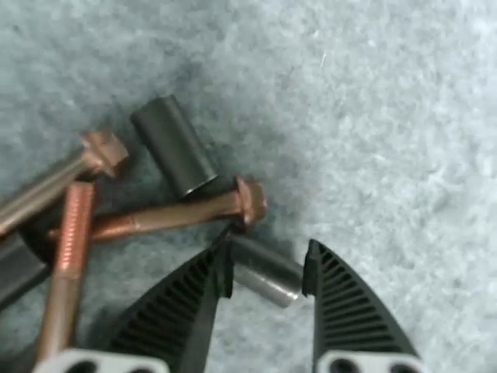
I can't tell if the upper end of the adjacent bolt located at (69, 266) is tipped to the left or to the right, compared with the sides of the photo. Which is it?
To the right.

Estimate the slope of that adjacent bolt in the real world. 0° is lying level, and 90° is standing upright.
6 degrees.

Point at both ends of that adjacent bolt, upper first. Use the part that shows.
(83, 182) and (53, 360)

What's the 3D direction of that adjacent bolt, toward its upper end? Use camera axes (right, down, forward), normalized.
[0.16, -0.99, 0.02]

